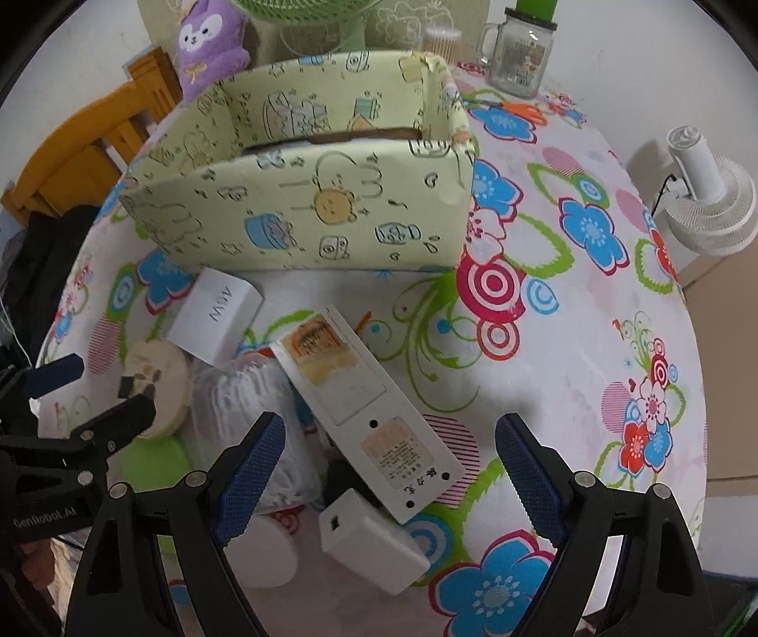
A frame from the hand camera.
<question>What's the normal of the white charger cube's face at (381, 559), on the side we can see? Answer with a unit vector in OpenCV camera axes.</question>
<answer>(0.09, -0.22, -0.97)</answer>
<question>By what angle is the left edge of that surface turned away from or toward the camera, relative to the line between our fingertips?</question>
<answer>7 degrees toward the camera</answer>
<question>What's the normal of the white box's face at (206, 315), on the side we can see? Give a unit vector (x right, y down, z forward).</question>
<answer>(-0.05, -0.37, -0.93)</answer>
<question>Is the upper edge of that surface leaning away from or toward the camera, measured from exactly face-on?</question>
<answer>away from the camera</answer>
